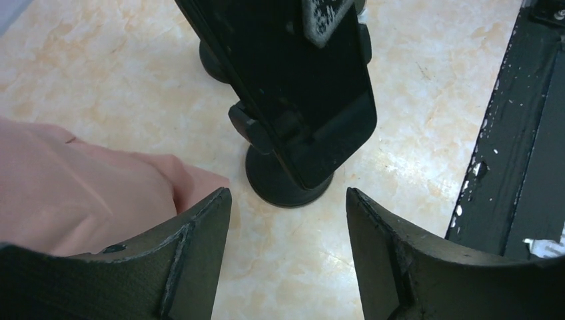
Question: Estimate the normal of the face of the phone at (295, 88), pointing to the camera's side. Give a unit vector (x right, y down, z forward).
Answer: [0.52, 0.41, -0.75]

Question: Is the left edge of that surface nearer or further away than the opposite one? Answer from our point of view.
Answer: Nearer.

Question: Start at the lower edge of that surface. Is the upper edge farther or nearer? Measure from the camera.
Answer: Nearer.

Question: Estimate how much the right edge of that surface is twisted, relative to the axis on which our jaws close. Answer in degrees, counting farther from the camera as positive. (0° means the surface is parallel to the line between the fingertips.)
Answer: 32

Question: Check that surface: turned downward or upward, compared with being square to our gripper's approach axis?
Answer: Up.

